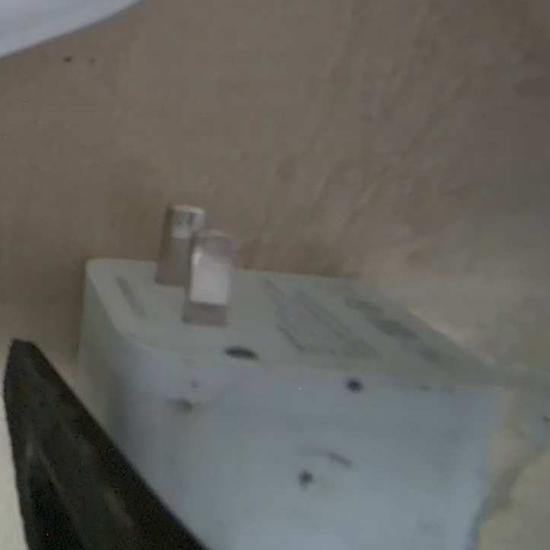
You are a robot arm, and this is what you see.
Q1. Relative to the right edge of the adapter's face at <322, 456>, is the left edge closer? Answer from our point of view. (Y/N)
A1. Y

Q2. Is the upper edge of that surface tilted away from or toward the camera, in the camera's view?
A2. Toward

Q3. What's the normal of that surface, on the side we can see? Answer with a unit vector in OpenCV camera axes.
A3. [0.46, 0.38, -0.80]

